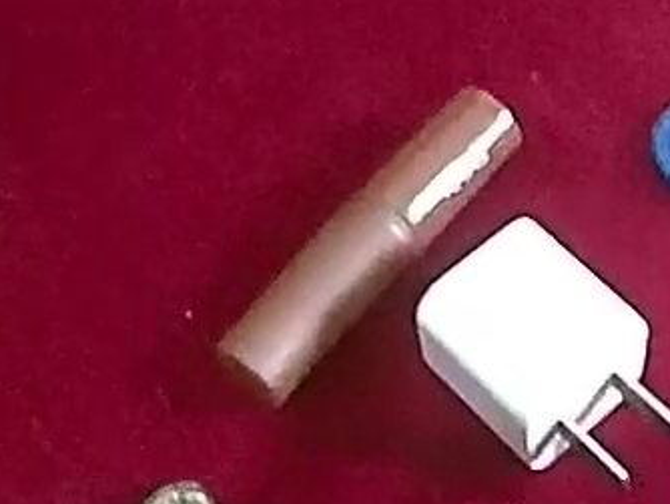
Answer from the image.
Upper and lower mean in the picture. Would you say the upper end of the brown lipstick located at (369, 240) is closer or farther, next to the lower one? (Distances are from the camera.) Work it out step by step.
Ends: upper (503, 104); lower (239, 379)
Axis, lower to upper (right, down, forward): (0.65, -0.68, 0.34)
Result: farther
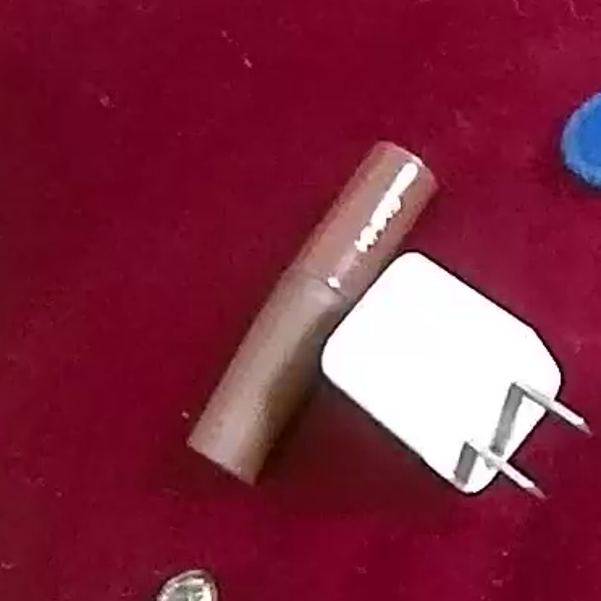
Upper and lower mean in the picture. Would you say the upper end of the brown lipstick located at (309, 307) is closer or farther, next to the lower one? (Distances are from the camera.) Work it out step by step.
Ends: upper (413, 154); lower (216, 468)
Axis, lower to upper (right, down, forward): (0.54, -0.82, 0.19)
Result: farther
